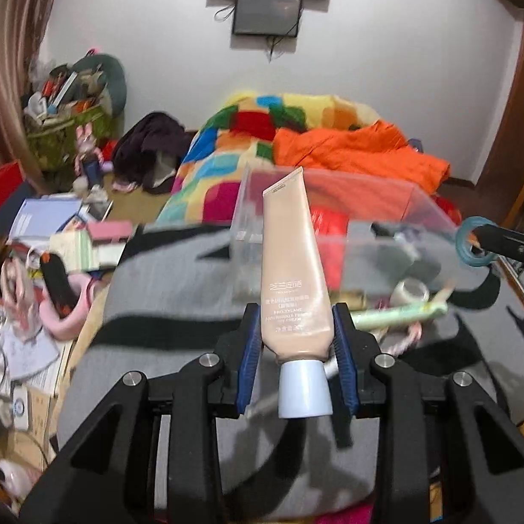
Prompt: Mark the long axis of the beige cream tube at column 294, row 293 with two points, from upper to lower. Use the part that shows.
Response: column 284, row 168 and column 305, row 417

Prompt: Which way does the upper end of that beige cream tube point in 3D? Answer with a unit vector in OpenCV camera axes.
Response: (0.01, -0.79, 0.61)

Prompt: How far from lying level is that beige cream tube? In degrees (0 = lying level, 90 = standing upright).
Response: 11°.

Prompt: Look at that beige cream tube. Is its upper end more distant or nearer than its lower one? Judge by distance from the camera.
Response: More distant.

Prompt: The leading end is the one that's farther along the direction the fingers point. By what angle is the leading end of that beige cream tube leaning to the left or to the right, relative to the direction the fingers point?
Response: To the left by 5°.

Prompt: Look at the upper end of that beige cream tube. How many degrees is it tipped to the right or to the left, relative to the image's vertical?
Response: To the left by 5°.

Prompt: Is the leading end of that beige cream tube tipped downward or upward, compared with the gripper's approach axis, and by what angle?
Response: Upward by 34°.

